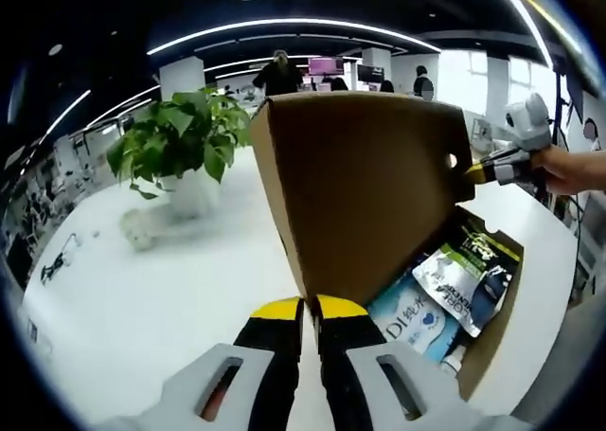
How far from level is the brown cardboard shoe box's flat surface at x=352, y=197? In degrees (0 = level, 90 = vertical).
75 degrees
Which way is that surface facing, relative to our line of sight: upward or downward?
downward
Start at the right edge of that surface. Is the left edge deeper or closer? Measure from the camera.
closer
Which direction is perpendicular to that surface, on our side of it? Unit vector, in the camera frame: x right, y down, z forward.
x=0.53, y=0.24, z=-0.82
